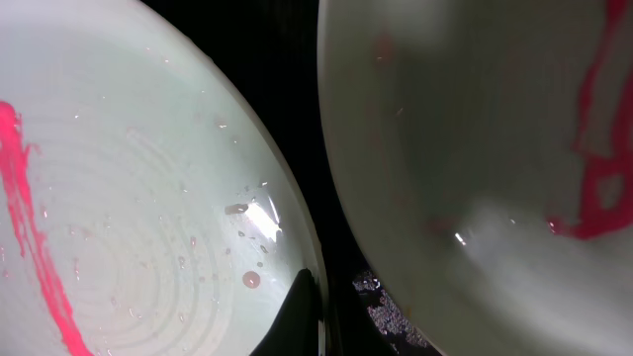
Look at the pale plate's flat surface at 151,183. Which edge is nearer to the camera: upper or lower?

upper

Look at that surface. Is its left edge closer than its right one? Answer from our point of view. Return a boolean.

false

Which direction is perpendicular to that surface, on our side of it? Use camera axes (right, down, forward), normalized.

x=-0.15, y=0.26, z=-0.95

